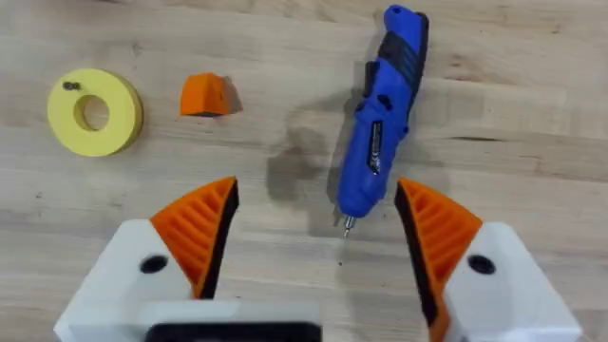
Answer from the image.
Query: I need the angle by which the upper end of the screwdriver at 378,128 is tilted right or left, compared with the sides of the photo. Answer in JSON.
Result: {"direction": "right", "degrees": 16}
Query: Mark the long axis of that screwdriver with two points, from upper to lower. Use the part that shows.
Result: 413,8 and 346,237
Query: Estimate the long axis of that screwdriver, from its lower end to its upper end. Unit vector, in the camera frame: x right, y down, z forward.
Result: x=0.27, y=-0.96, z=-0.09
